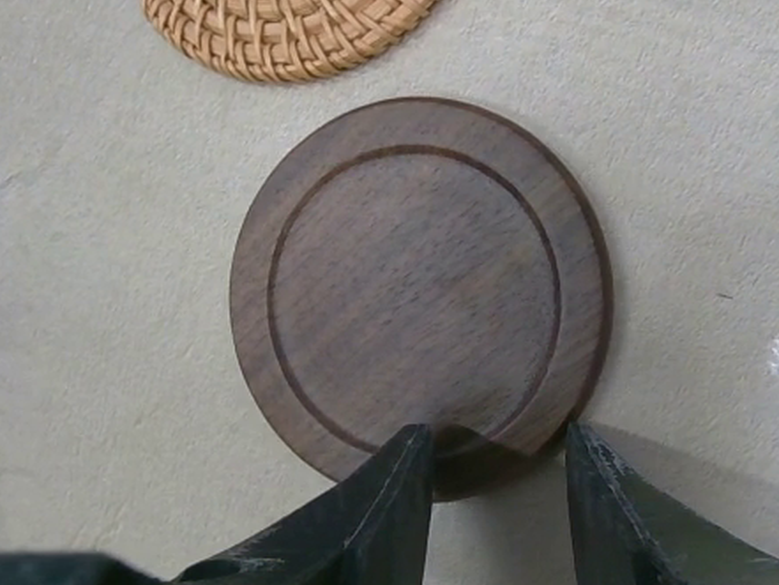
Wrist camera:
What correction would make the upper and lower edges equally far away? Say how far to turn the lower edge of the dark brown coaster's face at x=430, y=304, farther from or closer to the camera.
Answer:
turn it farther from the camera by 1 deg
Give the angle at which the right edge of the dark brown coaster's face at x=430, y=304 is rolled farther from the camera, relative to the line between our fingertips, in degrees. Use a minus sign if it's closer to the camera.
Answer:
-14
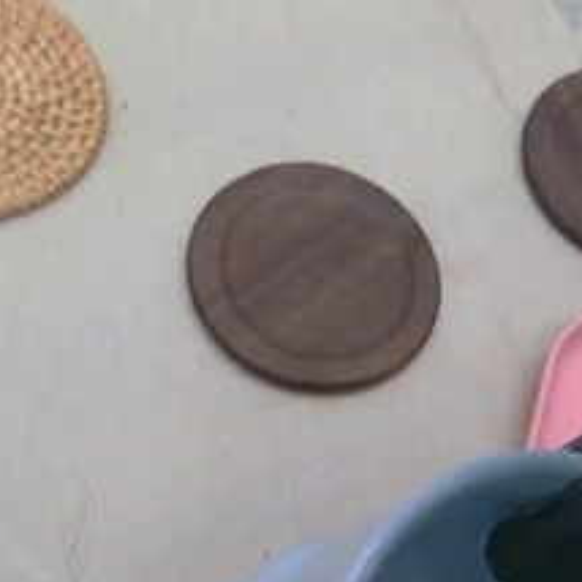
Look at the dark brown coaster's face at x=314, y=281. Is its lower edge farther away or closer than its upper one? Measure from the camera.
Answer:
closer
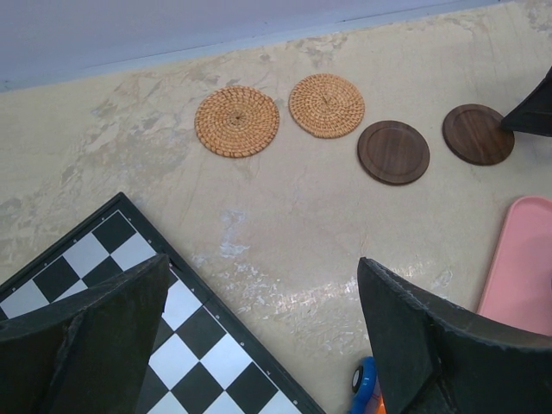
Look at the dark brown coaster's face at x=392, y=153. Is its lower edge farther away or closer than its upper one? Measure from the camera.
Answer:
closer
